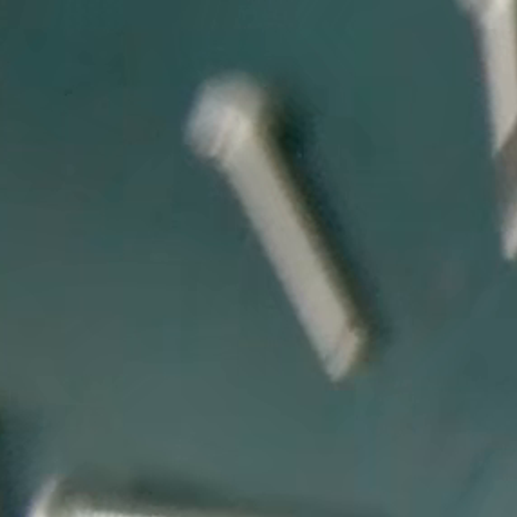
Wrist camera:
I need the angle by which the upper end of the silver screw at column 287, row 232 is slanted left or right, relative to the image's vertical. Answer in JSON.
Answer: {"direction": "left", "degrees": 27}
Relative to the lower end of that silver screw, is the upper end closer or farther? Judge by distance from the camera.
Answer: farther
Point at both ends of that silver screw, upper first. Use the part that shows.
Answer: column 208, row 76 and column 359, row 374
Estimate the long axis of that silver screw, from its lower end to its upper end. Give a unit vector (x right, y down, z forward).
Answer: (-0.29, -0.86, 0.43)
